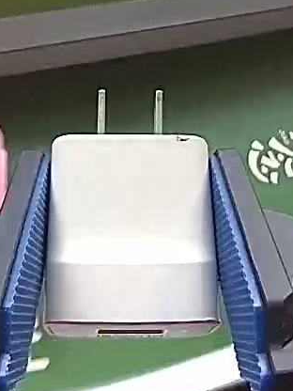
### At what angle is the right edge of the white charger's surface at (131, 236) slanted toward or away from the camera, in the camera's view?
3° away

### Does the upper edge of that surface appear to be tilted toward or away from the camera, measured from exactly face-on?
away

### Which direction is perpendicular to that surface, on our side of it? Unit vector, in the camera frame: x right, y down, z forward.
(0.07, -0.35, -0.93)

